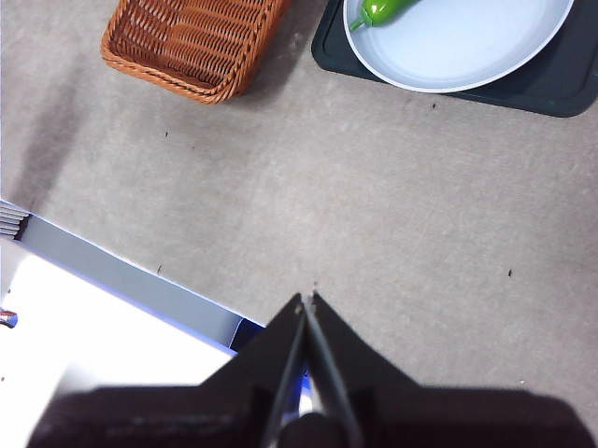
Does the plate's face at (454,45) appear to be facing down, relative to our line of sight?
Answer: nope
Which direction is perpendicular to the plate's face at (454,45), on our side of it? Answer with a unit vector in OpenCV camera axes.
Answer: x=-0.36, y=-0.19, z=-0.91
